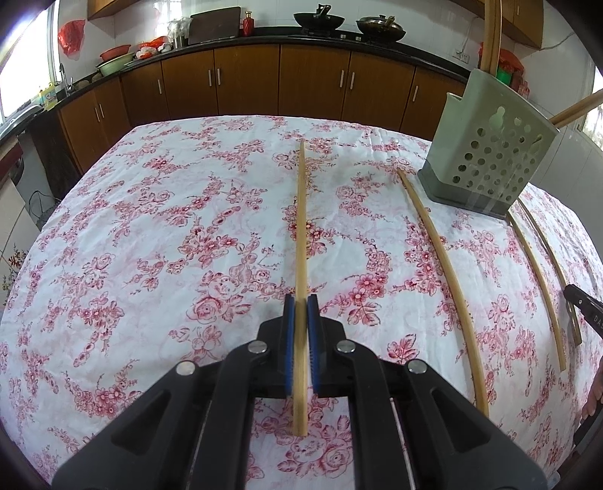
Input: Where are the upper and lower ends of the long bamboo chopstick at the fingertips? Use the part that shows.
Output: column 301, row 140 and column 300, row 435
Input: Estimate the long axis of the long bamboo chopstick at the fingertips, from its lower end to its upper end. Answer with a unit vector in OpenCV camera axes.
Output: (0.00, -0.77, 0.64)
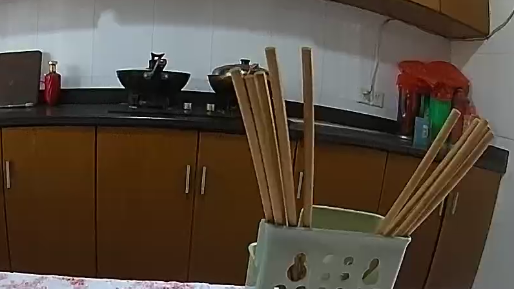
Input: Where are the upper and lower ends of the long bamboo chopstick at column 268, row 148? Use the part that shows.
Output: column 253, row 72 and column 280, row 225
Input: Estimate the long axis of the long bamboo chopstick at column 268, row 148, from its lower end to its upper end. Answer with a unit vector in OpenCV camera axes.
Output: (-0.16, -0.87, -0.46)
